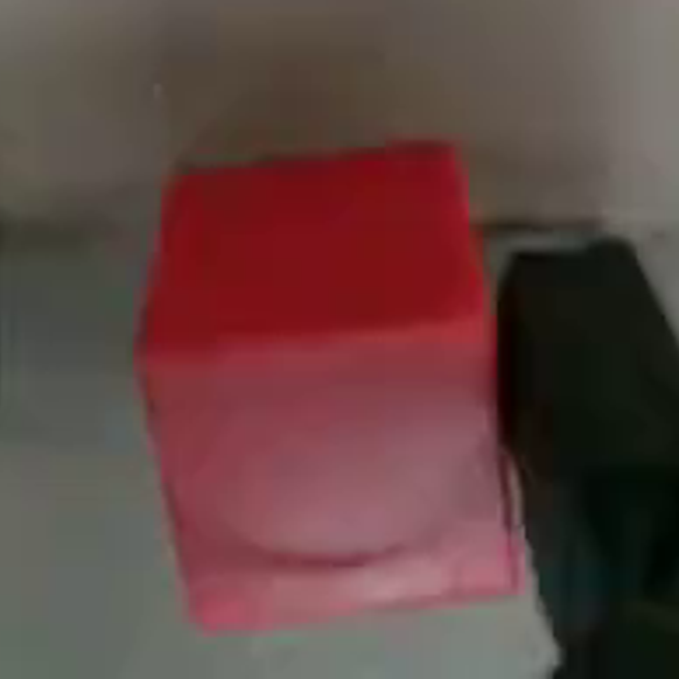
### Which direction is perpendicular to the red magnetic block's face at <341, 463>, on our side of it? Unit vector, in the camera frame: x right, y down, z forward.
x=0.01, y=0.60, z=-0.80

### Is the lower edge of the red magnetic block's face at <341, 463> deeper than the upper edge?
yes

